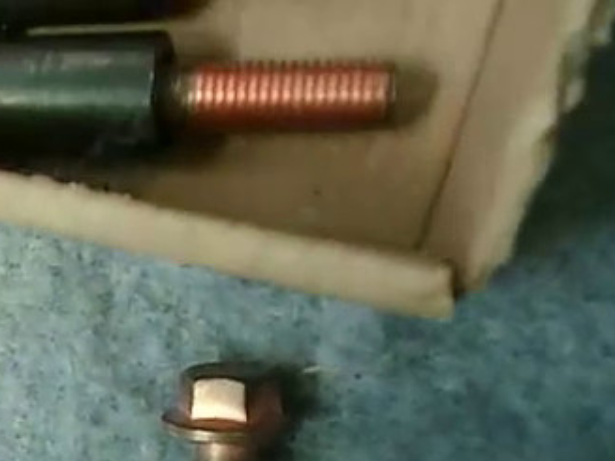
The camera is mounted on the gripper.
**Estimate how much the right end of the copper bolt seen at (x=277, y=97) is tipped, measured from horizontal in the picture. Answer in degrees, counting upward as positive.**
2

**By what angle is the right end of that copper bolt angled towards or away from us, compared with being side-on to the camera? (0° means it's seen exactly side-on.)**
4 degrees towards

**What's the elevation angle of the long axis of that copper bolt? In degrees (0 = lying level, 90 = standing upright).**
2 degrees

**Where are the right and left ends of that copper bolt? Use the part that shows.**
(x=395, y=92) and (x=166, y=102)

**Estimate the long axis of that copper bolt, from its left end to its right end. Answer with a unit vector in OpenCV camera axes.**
[1.00, 0.05, -0.03]

